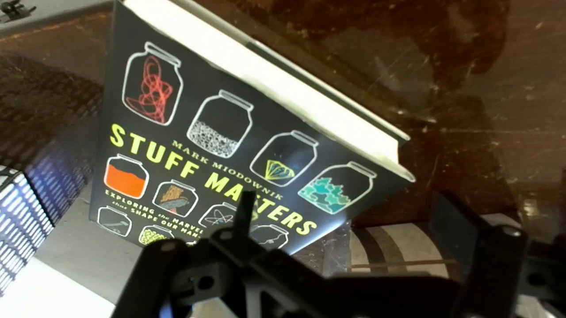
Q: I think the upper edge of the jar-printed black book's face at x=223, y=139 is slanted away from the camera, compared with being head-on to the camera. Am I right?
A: No.
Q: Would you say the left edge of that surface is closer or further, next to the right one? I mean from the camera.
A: Further.
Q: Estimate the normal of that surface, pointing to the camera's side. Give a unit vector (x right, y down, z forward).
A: (-0.22, 0.72, -0.66)
